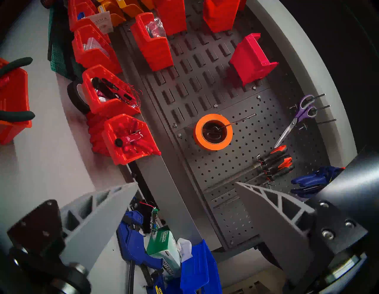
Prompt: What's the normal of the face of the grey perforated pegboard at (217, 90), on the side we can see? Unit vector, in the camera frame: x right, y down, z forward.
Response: x=0.00, y=0.01, z=-1.00

